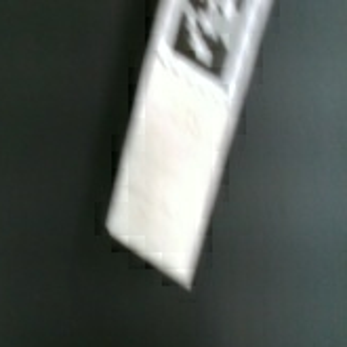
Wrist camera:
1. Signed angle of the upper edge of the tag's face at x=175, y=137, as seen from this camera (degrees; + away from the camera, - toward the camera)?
3
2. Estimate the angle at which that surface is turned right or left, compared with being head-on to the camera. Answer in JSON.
{"direction": "right", "degrees": 6}
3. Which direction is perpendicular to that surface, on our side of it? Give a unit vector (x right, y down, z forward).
(0.10, 0.01, -1.00)
